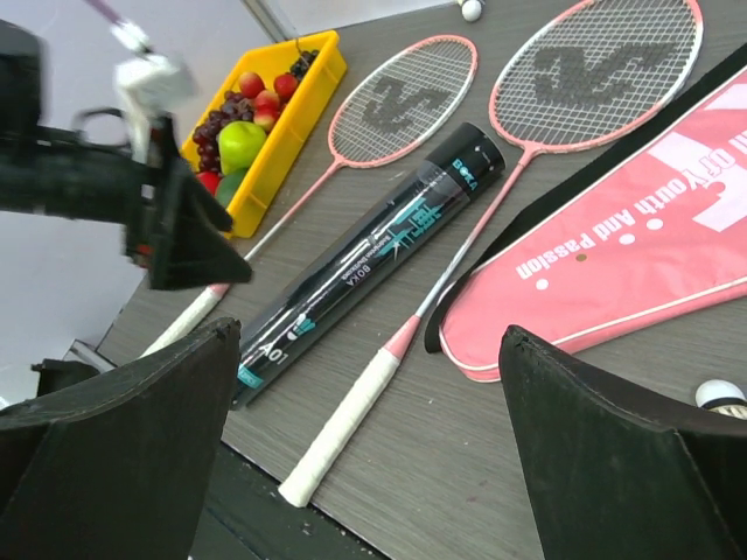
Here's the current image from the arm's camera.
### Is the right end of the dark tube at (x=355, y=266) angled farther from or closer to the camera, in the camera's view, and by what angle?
6° closer to the camera

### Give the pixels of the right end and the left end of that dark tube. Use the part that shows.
(x=490, y=140) and (x=218, y=393)

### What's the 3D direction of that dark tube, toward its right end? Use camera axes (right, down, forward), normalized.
[0.73, -0.68, -0.09]

